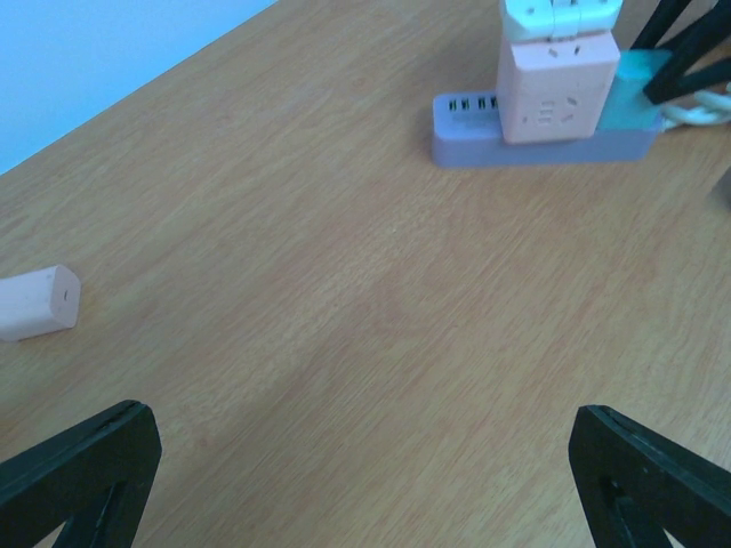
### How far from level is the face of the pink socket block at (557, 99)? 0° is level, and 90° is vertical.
89°.

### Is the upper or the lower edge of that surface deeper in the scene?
The lower edge.

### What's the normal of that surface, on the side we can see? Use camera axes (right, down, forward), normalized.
x=0.00, y=0.87, z=-0.50

